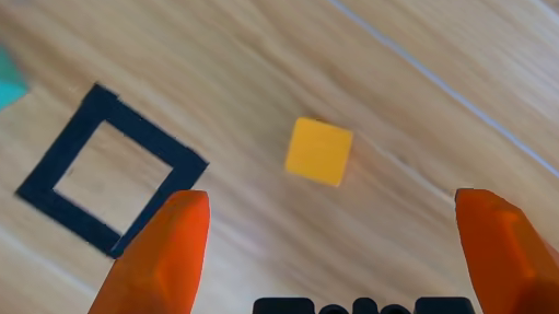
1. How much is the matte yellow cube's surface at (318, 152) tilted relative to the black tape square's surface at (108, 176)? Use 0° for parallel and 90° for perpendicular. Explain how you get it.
Normal (right, down, forward): (-0.05, -0.01, -1.00)
Other normal: (-0.02, -0.02, -1.00)
Result: 2°.
